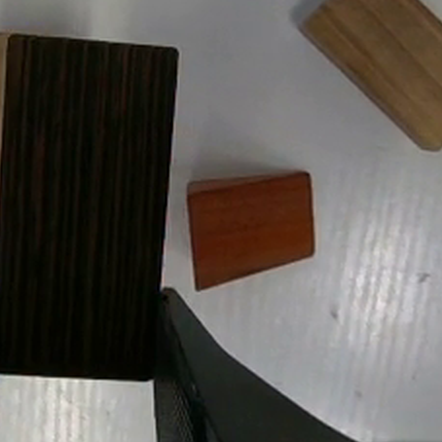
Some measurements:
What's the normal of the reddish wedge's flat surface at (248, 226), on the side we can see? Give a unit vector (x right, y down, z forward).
[0.72, 0.01, -0.69]
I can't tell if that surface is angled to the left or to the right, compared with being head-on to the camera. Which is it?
right
